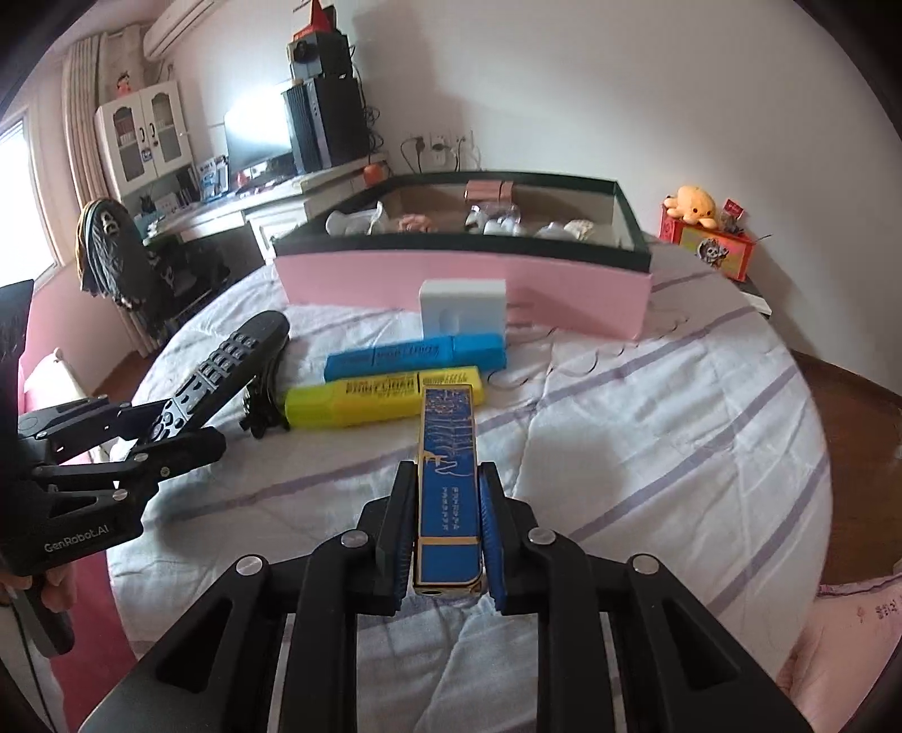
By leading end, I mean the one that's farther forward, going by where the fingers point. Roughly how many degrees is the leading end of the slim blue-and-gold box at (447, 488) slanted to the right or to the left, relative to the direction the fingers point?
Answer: 0 deg
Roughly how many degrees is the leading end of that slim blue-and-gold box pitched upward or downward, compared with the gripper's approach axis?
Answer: Upward by 23 deg
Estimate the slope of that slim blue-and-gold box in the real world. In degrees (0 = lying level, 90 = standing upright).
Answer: 6 deg
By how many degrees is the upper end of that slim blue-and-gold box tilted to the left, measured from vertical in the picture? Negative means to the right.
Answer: 1
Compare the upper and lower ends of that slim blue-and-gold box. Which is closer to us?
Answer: The lower end
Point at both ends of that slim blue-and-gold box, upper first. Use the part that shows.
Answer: (446, 382) and (449, 593)
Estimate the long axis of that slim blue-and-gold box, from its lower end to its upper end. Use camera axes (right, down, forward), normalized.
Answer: x=-0.02, y=-0.57, z=0.82
